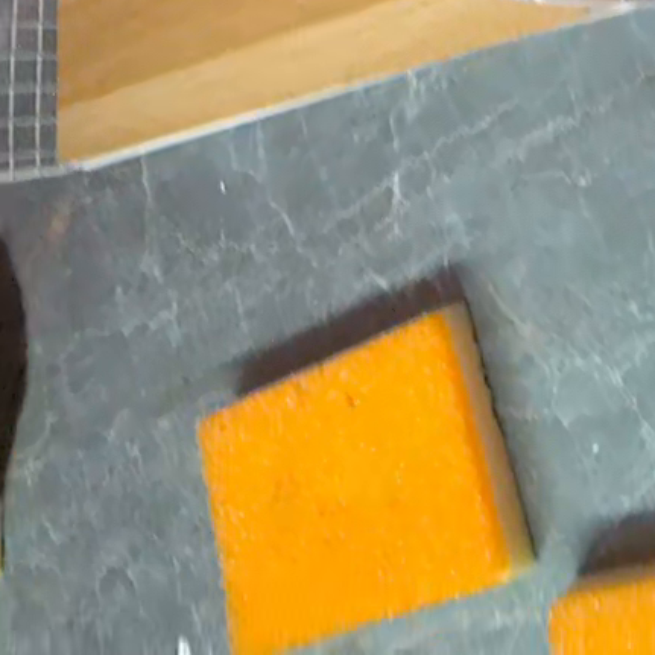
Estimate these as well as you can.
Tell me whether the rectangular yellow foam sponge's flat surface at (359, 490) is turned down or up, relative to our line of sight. Down.
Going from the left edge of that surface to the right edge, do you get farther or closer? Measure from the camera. Closer.
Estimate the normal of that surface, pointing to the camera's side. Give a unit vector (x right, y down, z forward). x=-0.67, y=0.15, z=-0.73
